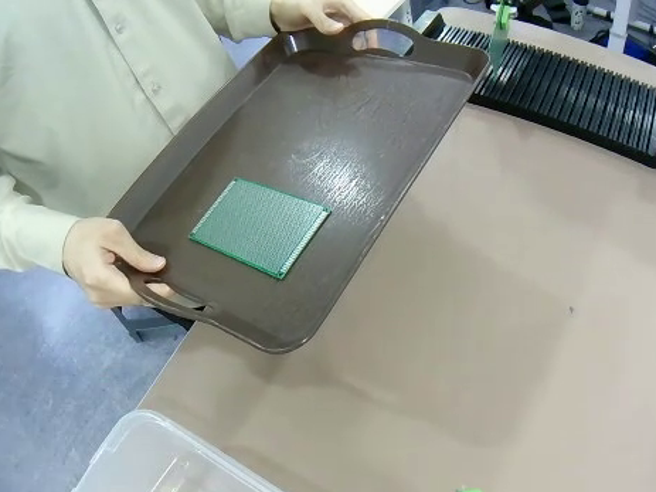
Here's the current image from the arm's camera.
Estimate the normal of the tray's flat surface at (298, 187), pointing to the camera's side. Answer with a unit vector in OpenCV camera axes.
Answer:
x=-0.25, y=-0.54, z=-0.80
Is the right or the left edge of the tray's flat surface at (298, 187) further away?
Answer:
Left.
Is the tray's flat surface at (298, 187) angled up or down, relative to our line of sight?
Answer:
Up.
